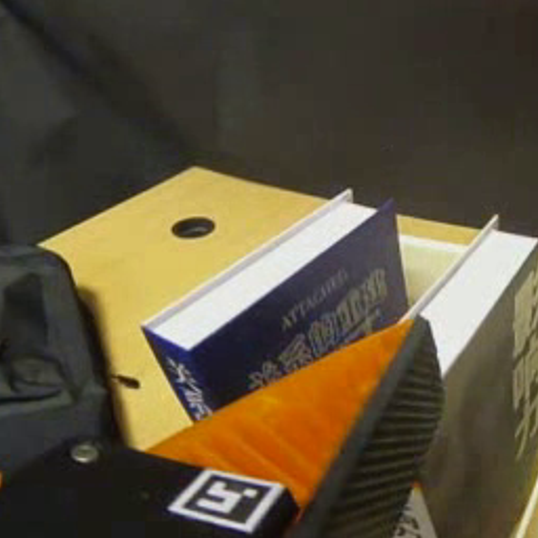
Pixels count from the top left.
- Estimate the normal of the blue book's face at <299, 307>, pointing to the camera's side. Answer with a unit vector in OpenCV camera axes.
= (0.74, 0.25, -0.62)
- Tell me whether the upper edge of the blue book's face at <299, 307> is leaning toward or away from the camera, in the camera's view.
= toward the camera
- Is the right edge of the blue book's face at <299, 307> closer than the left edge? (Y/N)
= N
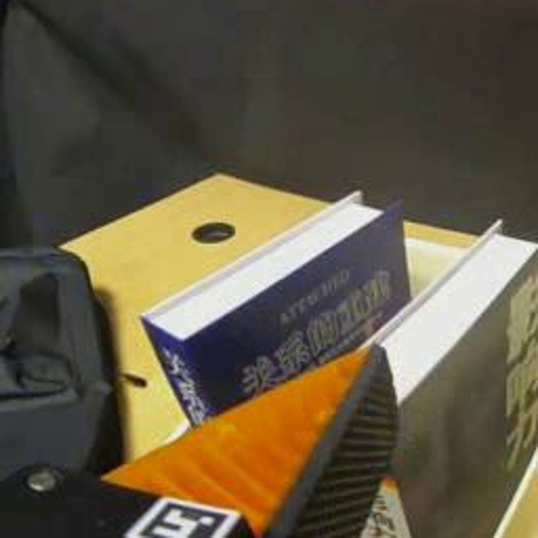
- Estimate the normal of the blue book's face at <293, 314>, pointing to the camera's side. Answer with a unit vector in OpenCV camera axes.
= (0.71, 0.28, -0.65)
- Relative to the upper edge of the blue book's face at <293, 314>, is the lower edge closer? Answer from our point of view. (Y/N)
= N
